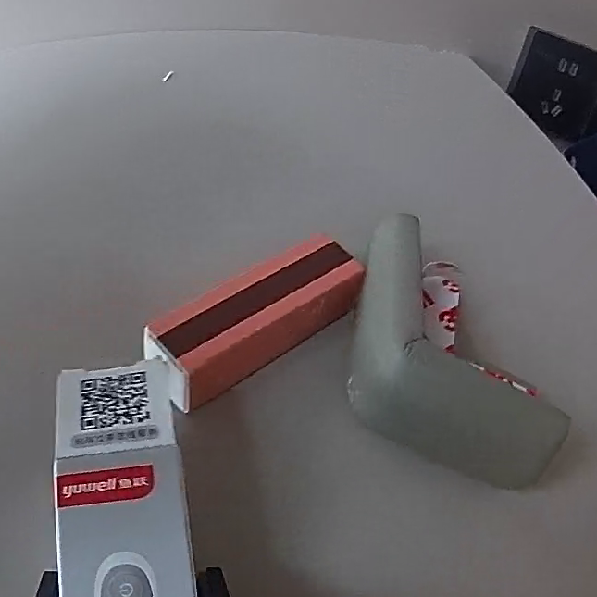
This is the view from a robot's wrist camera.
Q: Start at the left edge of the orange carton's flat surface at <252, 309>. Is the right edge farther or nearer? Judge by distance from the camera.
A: Farther
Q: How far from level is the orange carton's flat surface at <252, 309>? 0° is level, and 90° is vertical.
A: 1°
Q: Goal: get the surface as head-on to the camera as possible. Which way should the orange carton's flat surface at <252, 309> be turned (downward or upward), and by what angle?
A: Turn it downward by 38°
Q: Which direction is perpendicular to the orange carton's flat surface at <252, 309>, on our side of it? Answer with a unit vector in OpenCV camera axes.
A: (0.23, -0.63, -0.74)
